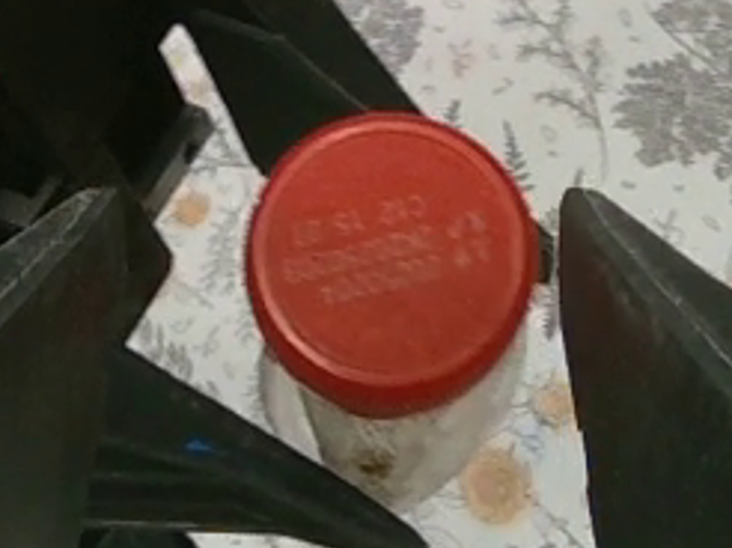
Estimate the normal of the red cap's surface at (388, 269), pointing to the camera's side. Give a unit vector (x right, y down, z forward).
(-0.05, -0.22, -0.97)

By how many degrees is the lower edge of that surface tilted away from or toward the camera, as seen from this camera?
toward by 13 degrees

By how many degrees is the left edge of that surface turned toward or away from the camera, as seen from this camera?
away by 2 degrees

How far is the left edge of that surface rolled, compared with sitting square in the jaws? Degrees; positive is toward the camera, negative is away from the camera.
-4

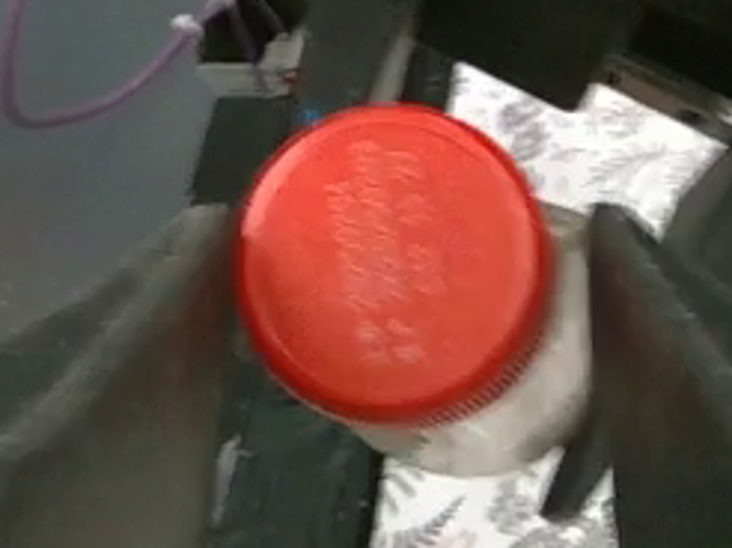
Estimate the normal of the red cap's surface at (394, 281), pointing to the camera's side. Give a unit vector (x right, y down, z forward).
(-0.22, -0.23, -0.95)

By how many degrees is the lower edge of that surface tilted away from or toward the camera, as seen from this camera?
toward by 13 degrees

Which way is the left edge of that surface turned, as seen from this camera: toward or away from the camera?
away

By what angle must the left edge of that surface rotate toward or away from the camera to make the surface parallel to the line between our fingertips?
turn it toward the camera by 10 degrees

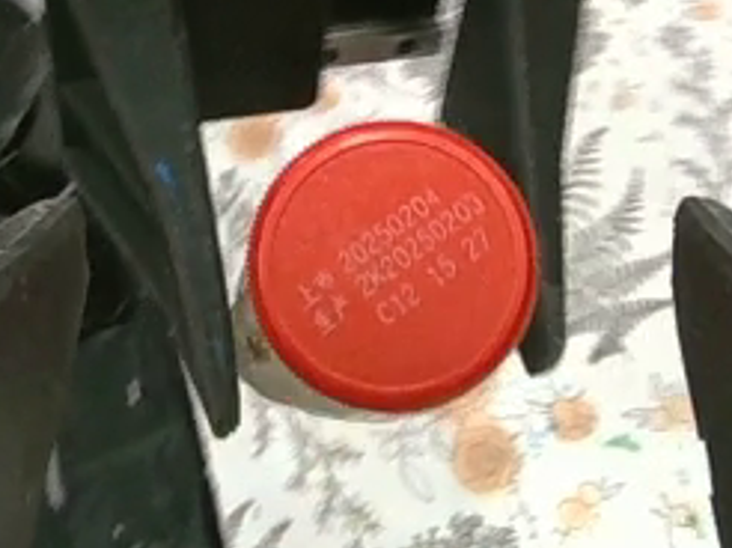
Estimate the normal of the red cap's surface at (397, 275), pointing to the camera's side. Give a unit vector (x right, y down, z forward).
(0.01, -0.05, -1.00)

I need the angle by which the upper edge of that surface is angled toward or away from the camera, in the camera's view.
away by 3 degrees

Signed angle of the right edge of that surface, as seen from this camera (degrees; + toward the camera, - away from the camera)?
-2

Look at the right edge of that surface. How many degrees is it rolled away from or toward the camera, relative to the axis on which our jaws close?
away by 2 degrees

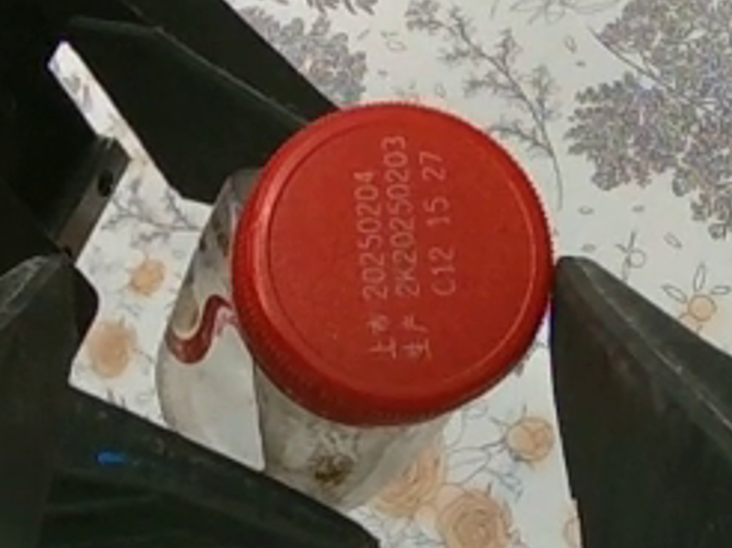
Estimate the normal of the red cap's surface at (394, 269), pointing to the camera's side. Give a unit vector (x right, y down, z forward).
(0.11, -0.23, -0.97)

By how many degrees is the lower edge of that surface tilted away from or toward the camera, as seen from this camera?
toward by 13 degrees

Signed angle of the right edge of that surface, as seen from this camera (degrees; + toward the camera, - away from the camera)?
-8

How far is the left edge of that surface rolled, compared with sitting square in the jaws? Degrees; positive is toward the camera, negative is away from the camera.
4

